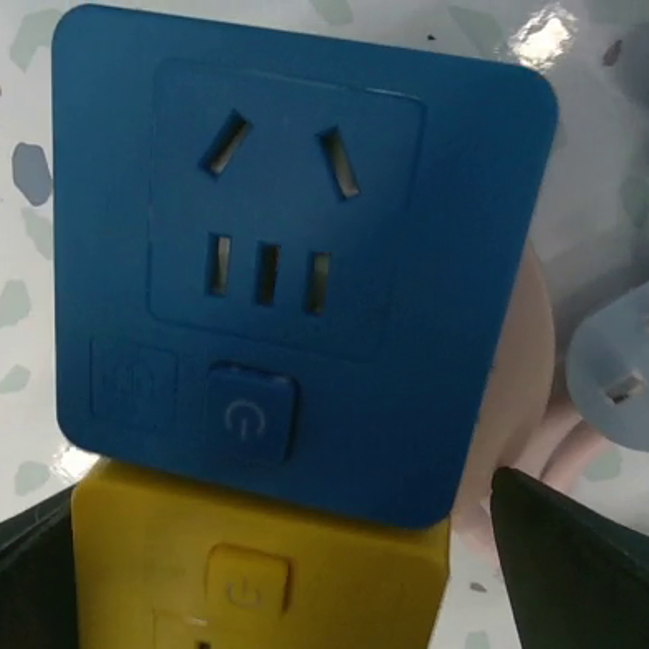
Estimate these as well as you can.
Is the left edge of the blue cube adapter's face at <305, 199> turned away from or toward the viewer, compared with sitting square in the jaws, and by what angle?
10° away from the viewer.

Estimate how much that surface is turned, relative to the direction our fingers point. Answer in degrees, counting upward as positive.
28

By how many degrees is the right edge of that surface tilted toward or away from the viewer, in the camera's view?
10° toward the viewer.

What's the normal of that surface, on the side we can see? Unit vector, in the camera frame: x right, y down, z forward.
x=-0.15, y=0.26, z=-0.95

